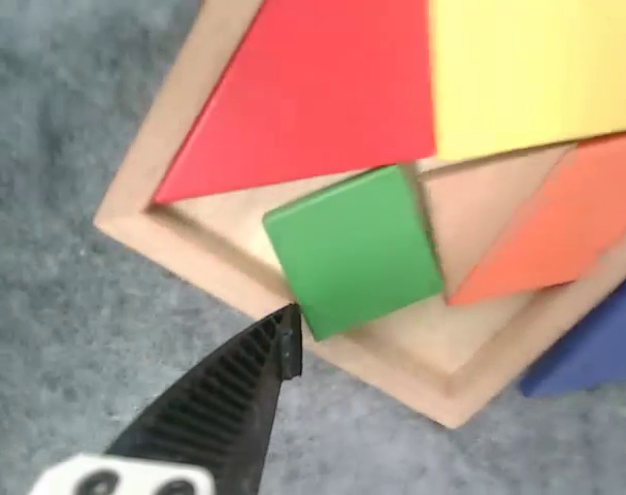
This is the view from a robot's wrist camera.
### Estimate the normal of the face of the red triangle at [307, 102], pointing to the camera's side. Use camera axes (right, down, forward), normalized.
x=-0.02, y=0.43, z=-0.90

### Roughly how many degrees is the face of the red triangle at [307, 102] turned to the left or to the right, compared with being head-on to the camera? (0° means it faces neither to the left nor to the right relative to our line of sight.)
2 degrees left

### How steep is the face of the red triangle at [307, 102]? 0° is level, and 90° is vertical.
4 degrees

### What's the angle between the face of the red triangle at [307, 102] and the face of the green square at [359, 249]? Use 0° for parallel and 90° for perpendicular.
1 degree

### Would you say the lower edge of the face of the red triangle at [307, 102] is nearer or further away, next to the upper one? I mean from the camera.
Further away

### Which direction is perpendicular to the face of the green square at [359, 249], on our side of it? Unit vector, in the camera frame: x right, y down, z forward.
x=-0.02, y=0.40, z=-0.91

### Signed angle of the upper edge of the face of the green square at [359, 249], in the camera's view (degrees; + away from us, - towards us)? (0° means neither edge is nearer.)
-24

